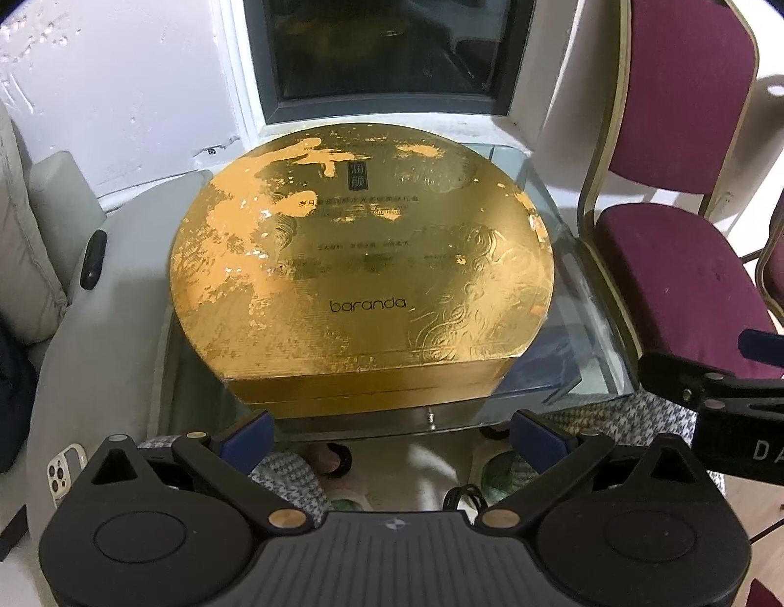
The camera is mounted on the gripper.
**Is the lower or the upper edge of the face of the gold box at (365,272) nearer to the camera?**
the lower edge

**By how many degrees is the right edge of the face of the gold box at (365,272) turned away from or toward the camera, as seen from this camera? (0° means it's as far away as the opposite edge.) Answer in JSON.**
{"direction": "none", "degrees": 0}

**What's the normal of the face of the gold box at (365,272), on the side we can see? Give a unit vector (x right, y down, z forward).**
x=0.06, y=-0.52, z=-0.85

